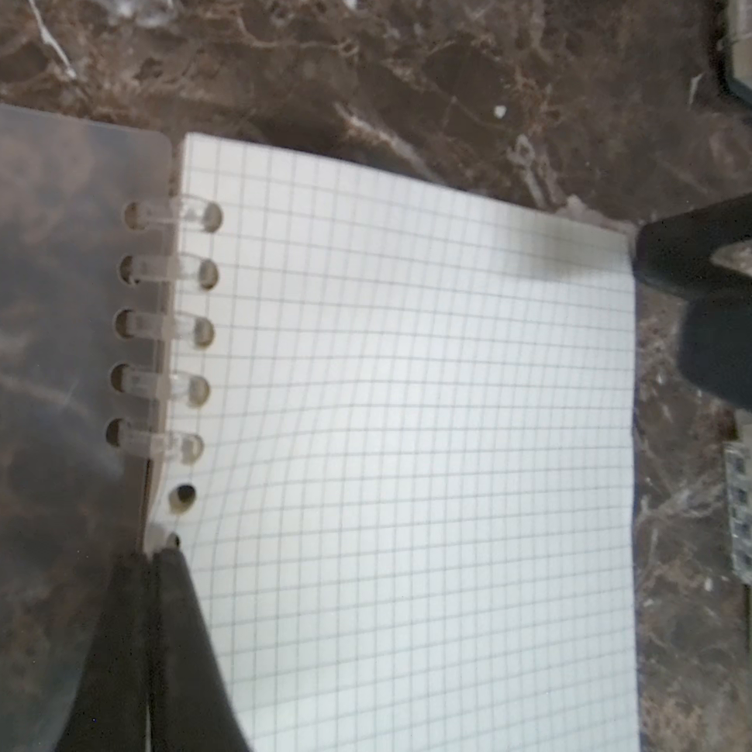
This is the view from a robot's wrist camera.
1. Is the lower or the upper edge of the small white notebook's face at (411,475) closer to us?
upper
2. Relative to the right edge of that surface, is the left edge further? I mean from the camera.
no
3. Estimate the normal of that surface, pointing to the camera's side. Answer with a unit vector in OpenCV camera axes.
(0.70, 0.07, -0.71)
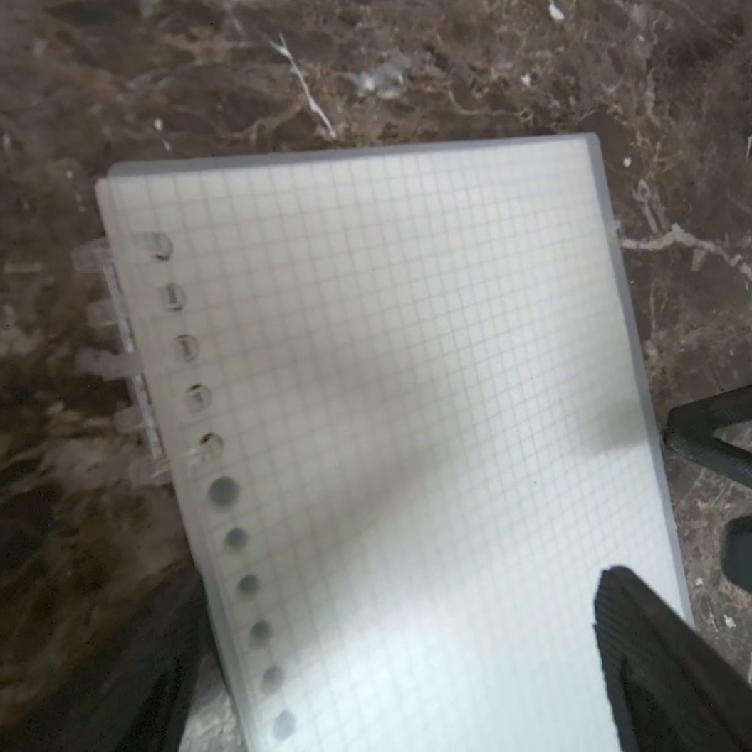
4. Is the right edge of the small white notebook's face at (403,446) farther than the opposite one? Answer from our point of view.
yes
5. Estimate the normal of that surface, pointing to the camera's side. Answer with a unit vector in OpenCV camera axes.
(0.46, 0.01, -0.89)
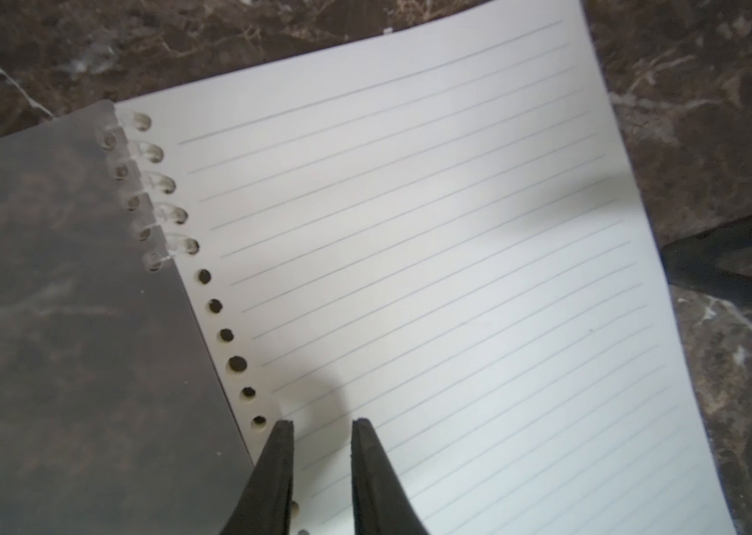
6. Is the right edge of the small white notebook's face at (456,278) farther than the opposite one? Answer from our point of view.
yes
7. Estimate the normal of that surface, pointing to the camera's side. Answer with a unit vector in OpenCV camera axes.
(0.34, -0.05, -0.94)
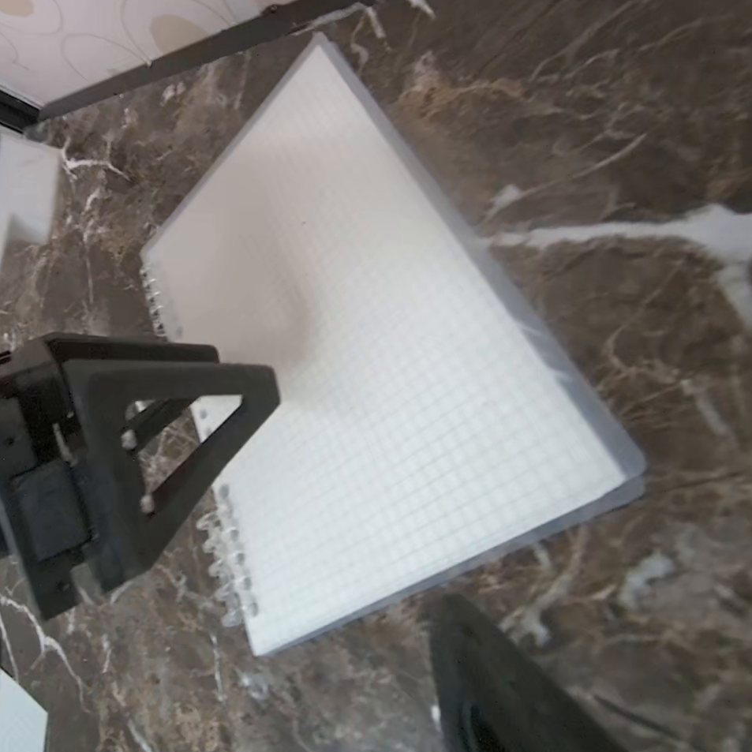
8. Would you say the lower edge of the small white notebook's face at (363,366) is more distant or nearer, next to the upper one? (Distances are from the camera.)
nearer
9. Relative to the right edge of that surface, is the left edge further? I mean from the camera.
yes
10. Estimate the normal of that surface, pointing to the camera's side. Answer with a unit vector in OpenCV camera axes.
(-0.54, -0.13, -0.83)
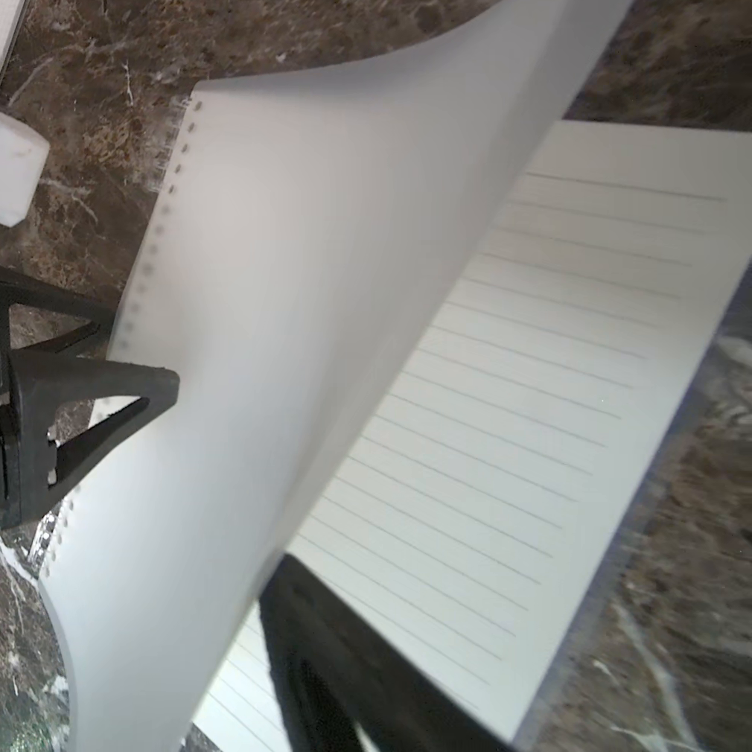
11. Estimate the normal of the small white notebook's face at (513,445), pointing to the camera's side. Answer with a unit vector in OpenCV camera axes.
(-0.11, 0.02, -0.99)
